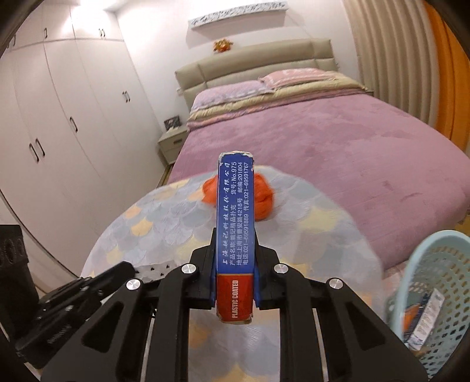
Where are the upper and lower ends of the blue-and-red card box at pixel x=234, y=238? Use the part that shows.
x=234, y=151 and x=235, y=323
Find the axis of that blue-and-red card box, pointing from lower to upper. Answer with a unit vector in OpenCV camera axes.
x=0.00, y=-0.98, z=0.19
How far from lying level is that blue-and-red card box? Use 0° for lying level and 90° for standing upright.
38°
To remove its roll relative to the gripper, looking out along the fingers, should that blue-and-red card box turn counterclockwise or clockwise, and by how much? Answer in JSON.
{"turn": "none", "degrees": 0}
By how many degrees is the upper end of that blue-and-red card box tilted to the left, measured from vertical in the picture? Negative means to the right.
0
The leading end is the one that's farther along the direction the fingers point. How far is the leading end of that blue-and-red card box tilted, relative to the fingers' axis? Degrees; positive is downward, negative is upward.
-64
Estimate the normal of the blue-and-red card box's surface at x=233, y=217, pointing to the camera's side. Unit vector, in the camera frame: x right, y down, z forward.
x=0.08, y=-0.21, z=-0.97
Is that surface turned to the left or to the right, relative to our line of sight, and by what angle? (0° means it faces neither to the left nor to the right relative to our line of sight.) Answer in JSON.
{"direction": "right", "degrees": 4}
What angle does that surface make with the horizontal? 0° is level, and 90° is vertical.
44°
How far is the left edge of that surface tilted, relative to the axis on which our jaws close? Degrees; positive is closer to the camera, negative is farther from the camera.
4
